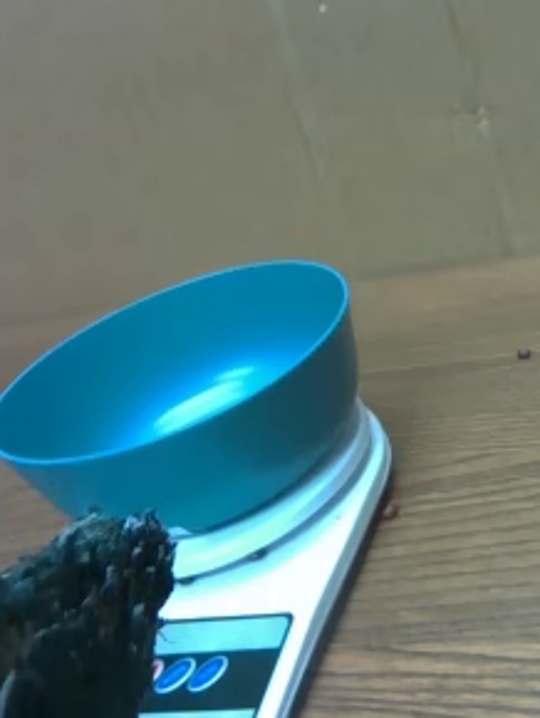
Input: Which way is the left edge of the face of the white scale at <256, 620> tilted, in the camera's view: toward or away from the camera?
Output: Away.
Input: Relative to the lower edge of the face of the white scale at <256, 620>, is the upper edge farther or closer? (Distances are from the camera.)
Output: Farther.
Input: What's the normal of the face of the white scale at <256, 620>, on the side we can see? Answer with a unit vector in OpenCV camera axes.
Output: (-0.37, -0.79, -0.49)
